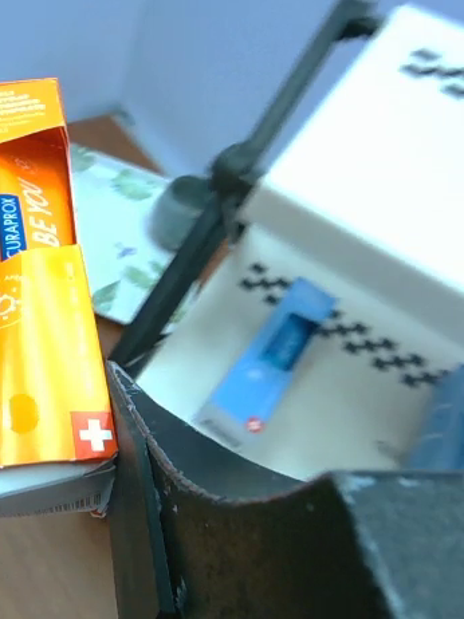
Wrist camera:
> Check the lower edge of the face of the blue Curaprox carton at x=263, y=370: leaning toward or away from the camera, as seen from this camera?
Toward.
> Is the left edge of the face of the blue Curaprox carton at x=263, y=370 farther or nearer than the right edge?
Nearer.
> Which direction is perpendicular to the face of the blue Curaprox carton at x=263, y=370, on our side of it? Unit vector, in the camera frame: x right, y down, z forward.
(0.40, -0.59, -0.70)
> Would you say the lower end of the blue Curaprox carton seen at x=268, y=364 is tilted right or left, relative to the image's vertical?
Left.
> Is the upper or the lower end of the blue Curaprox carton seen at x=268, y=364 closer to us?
The lower end.
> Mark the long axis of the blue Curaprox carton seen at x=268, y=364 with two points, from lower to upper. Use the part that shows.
x=222, y=442 and x=314, y=284
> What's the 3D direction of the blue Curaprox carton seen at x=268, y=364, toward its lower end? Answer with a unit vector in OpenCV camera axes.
(-0.38, 0.55, -0.74)
